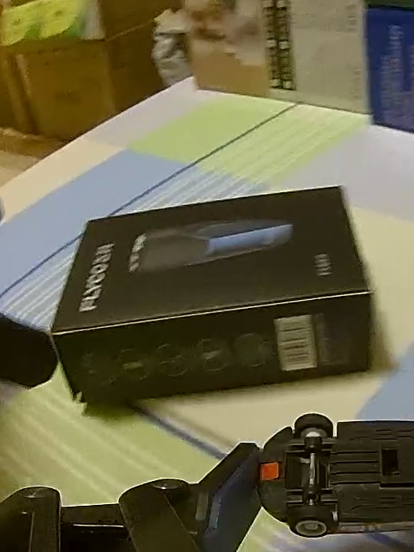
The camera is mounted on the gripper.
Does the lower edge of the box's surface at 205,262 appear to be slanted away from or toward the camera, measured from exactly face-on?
toward
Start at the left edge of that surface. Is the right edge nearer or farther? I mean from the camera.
nearer
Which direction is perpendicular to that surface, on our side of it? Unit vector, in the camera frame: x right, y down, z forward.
(-0.20, -0.77, -0.61)
